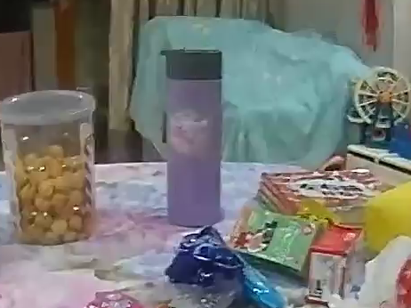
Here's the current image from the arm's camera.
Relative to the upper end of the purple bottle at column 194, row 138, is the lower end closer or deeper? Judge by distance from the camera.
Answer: deeper
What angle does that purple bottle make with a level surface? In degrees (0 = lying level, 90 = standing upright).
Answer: 87°
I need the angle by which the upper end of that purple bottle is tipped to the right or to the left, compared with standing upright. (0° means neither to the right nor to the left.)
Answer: left by 3°
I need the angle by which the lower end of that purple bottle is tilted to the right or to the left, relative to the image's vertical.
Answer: right by 2°
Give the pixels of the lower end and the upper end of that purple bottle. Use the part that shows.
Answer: column 197, row 227 and column 190, row 50
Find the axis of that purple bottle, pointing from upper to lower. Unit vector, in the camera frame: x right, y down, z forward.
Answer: x=0.02, y=0.98, z=0.19
